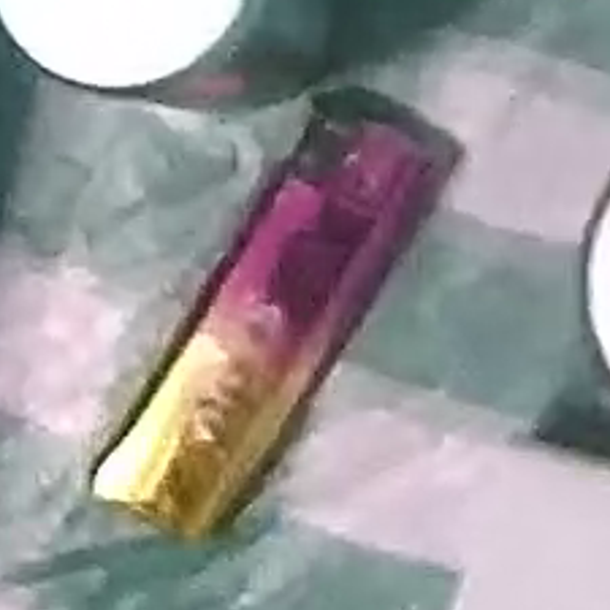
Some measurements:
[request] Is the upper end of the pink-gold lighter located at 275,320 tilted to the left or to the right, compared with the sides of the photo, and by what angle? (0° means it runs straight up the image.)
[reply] to the right by 31 degrees
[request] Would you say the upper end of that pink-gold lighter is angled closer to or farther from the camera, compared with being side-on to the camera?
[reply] closer to the camera
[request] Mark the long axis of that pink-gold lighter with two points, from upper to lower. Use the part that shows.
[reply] 399,106 and 148,529
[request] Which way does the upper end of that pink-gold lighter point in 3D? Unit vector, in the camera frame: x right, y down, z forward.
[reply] [0.49, -0.86, -0.15]
